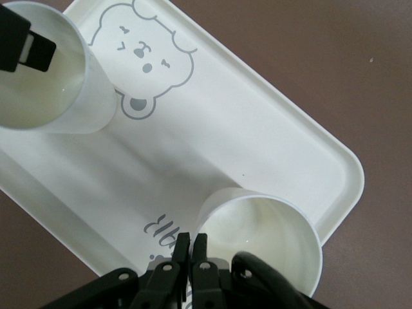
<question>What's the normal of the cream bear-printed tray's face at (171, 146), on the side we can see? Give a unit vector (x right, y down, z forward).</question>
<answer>x=0.01, y=-0.08, z=-1.00</answer>
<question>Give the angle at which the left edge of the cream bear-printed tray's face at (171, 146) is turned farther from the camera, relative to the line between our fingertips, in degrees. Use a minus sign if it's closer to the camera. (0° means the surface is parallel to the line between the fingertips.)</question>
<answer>0</answer>
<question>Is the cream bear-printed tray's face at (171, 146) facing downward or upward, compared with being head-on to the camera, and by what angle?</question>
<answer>Up by 7 degrees.</answer>
